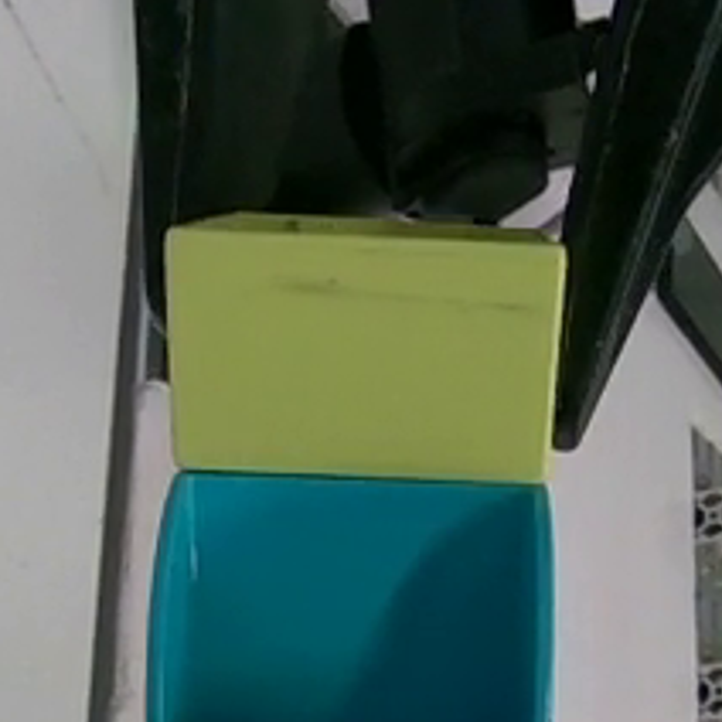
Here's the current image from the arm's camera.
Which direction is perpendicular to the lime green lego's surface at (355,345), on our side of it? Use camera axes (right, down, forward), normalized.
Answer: [-0.05, 0.15, -0.99]
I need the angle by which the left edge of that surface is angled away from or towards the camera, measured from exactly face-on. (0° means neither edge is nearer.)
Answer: away from the camera by 3 deg
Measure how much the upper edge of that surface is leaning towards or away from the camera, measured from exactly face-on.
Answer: towards the camera by 8 deg
